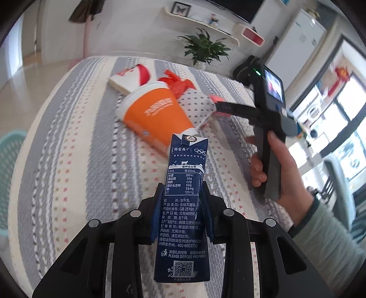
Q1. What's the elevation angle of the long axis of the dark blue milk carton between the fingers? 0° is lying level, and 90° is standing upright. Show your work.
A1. Ends: upper (188, 132); lower (179, 284)
Axis, lower to upper (right, down, forward): x=0.06, y=-0.78, z=0.62
Up: x=0.34, y=-0.55, z=-0.76
Result: 1°

